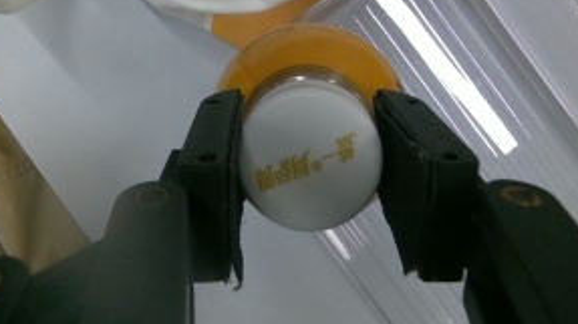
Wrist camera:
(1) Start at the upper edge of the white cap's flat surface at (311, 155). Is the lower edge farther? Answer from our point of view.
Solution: Yes.
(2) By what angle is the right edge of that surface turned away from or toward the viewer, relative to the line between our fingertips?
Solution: Toward by 1 deg.
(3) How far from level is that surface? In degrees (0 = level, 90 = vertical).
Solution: 6 deg.
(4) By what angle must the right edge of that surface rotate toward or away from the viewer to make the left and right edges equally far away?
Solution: Turn it toward the viewer by 5 deg.
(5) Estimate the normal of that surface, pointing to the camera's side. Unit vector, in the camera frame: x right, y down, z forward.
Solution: (0.04, 0.26, -0.96)
